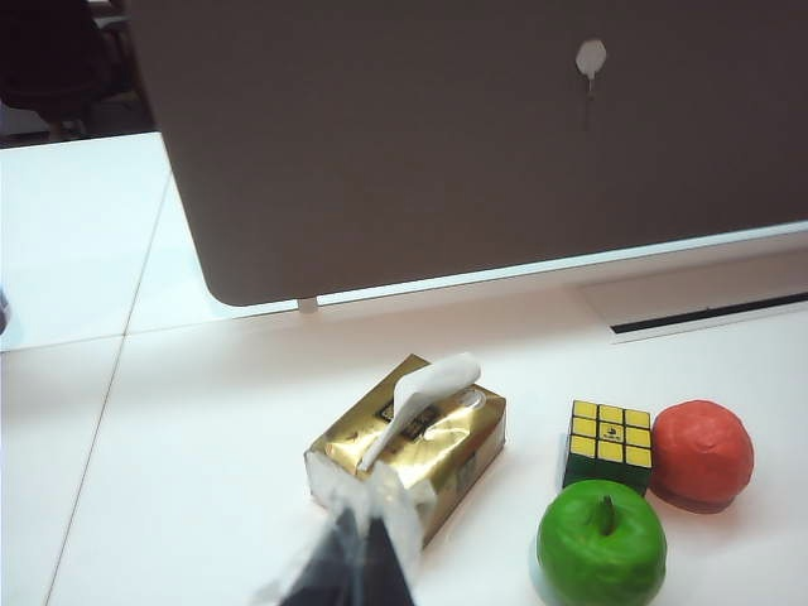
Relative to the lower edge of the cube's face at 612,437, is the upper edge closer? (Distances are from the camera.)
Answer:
No
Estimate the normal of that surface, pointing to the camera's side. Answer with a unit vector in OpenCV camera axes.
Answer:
(-0.05, -0.83, -0.56)
